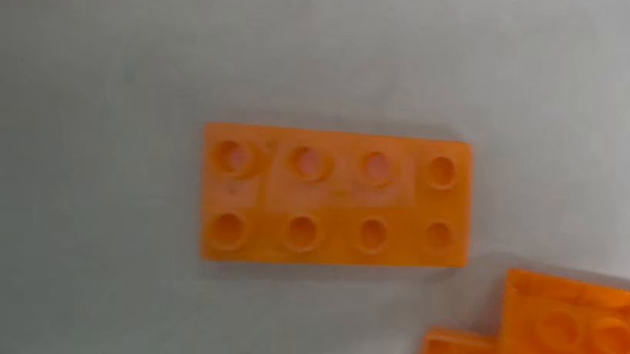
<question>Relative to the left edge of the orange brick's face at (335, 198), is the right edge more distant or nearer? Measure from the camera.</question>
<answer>nearer</answer>
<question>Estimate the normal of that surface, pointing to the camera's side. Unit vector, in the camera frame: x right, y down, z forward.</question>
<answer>x=-0.21, y=-0.03, z=-0.98</answer>
